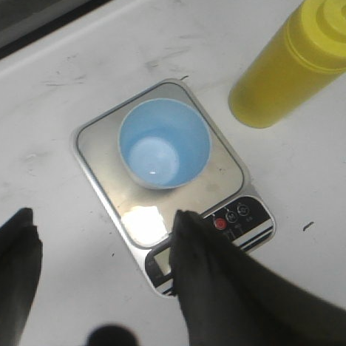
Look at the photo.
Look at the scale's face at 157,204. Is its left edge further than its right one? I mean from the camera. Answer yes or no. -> no
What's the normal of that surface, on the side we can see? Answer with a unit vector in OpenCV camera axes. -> x=0.18, y=-0.17, z=-0.97
